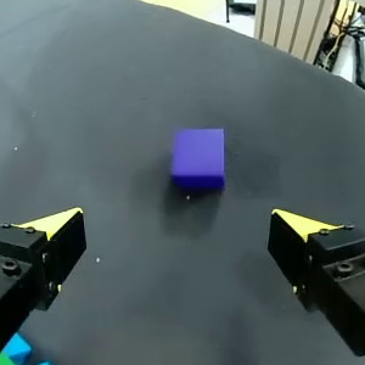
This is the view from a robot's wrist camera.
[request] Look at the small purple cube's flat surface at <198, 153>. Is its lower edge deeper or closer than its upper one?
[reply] closer
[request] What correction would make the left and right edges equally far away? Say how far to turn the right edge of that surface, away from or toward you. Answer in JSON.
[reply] {"turn": "away", "degrees": 4}
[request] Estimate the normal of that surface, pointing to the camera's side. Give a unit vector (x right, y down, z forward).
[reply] x=-0.13, y=-0.24, z=-0.96
